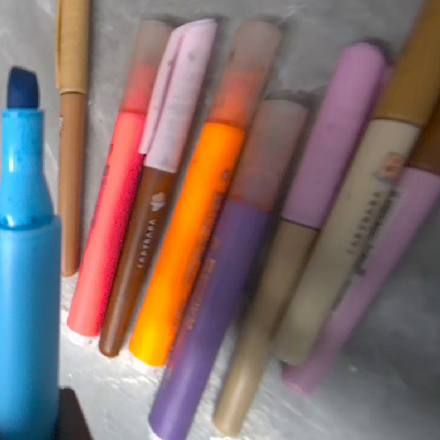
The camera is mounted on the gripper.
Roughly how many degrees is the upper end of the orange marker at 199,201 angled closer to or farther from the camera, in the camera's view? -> 1° closer
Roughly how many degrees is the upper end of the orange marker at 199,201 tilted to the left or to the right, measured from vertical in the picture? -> 19° right
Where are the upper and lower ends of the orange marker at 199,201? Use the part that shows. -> 262,21 and 143,362
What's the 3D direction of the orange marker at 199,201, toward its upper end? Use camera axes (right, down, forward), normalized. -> (0.33, -0.94, -0.04)
